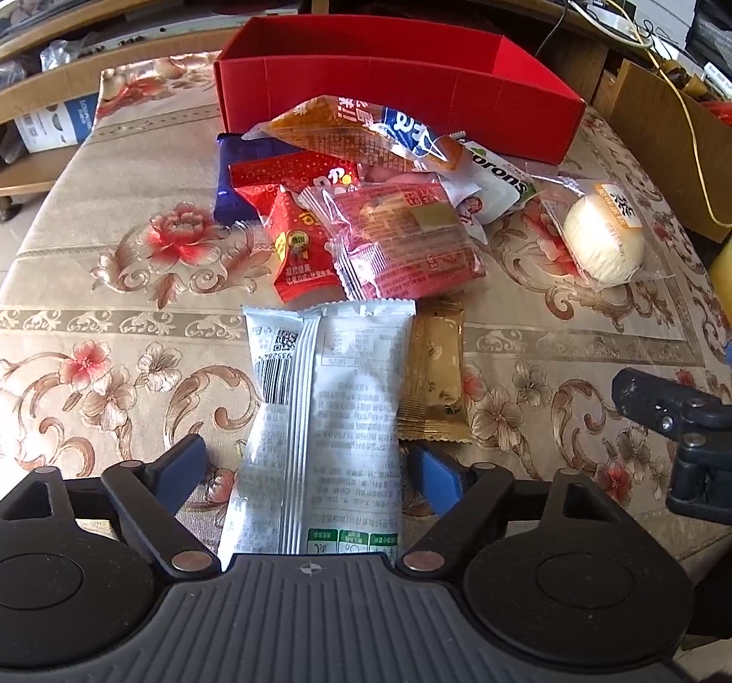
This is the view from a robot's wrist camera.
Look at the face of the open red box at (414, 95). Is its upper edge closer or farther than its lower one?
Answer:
closer
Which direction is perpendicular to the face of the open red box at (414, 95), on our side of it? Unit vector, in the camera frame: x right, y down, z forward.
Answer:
[0.05, 0.86, -0.51]
